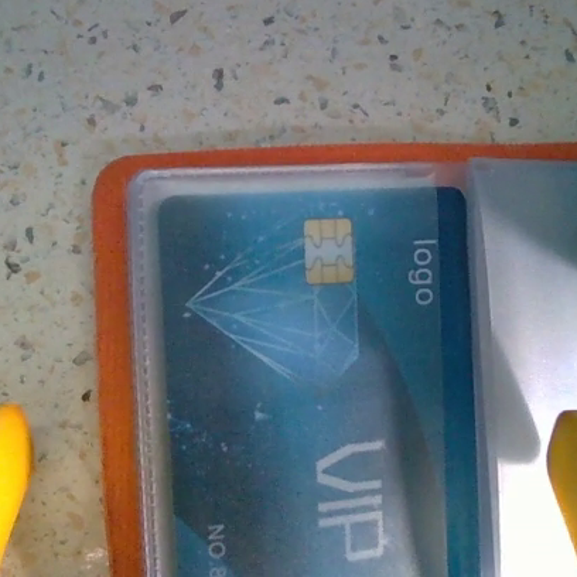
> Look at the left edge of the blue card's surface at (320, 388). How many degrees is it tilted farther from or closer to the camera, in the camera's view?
closer by 10 deg
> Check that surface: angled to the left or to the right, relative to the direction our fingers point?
right
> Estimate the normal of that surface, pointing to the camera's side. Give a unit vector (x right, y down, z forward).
[0.12, 0.06, -0.99]
